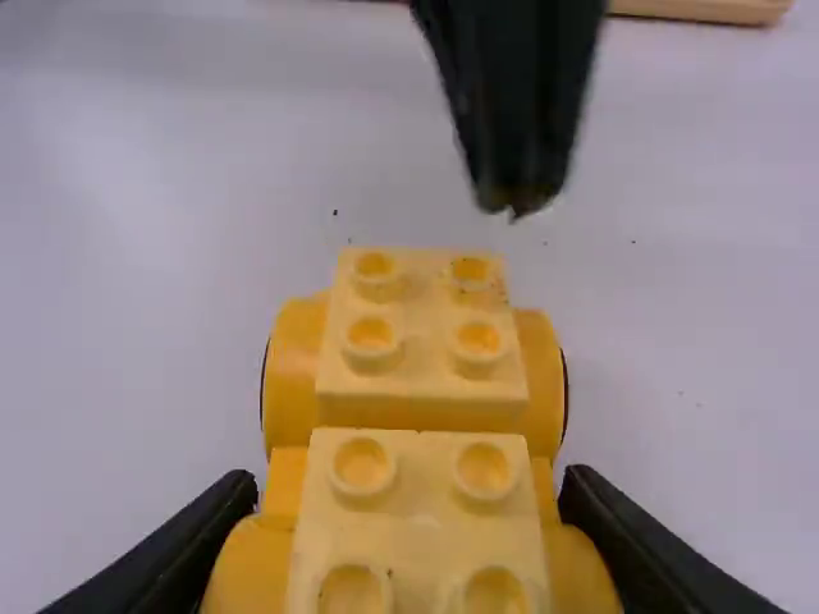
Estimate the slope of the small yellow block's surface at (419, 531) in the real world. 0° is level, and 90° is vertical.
3 deg
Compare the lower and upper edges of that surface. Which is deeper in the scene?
upper
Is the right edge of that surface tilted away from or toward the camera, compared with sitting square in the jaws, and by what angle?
away by 3 deg
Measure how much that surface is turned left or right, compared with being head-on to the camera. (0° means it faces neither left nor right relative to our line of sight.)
right by 3 deg
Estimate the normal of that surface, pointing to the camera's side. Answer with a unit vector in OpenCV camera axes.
x=0.03, y=-0.71, z=-0.70
